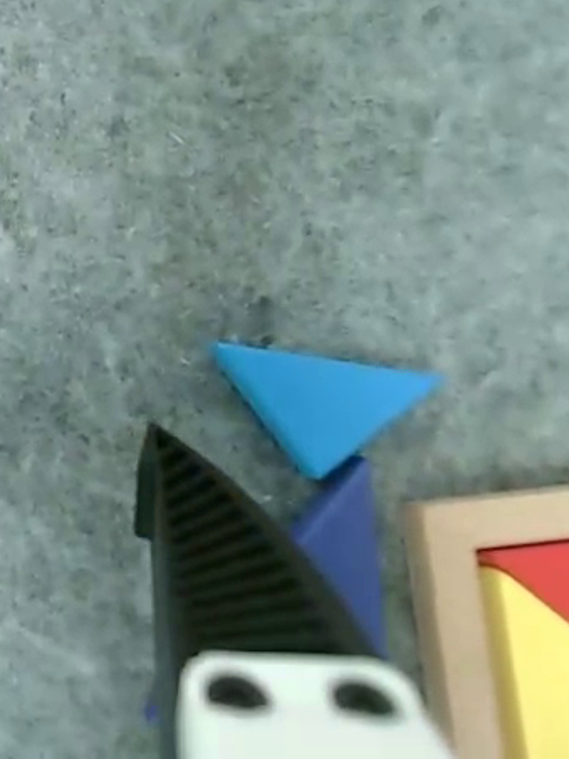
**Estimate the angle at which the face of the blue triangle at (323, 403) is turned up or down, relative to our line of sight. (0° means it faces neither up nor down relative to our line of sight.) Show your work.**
Normal (right, down, forward): [0.32, -0.09, -0.94]
Result: 4 degrees up

